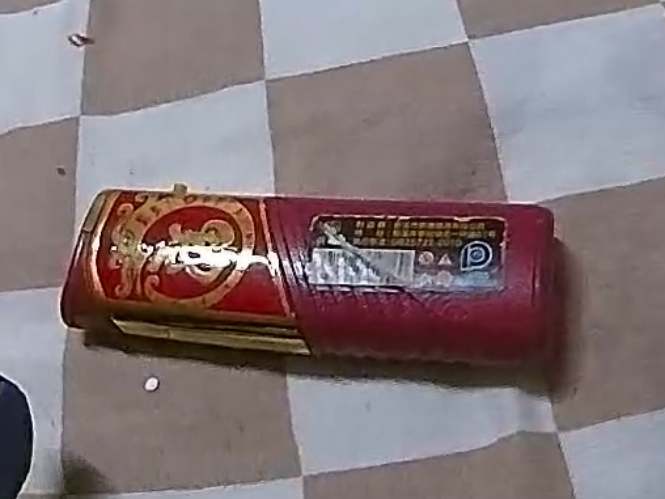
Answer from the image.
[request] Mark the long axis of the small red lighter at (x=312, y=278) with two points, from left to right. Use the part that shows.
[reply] (x=63, y=260) and (x=561, y=287)
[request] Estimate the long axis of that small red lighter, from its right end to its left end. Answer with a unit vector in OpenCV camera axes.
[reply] (-0.96, -0.04, 0.26)
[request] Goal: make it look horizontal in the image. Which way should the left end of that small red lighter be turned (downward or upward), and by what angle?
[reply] Turn it down by 3°
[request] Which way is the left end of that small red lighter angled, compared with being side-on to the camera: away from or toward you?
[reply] Away
